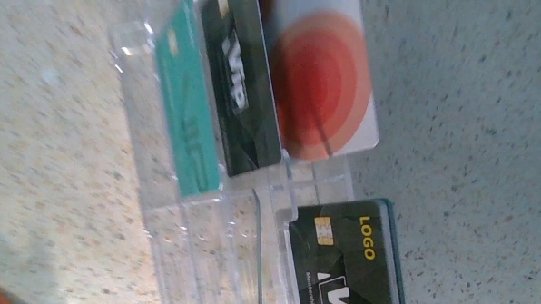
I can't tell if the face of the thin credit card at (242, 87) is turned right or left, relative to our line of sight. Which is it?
Left.
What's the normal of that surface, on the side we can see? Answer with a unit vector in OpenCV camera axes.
(-0.64, -0.03, -0.76)
